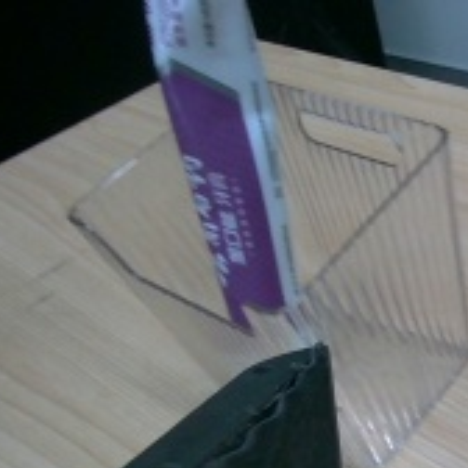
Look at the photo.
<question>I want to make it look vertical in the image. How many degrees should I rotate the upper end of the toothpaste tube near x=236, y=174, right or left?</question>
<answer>turn it right by 13 degrees</answer>
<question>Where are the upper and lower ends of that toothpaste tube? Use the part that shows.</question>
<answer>x=194, y=1 and x=271, y=322</answer>
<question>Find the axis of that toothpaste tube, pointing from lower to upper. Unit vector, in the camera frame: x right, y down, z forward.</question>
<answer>(-0.19, -0.98, -0.09)</answer>
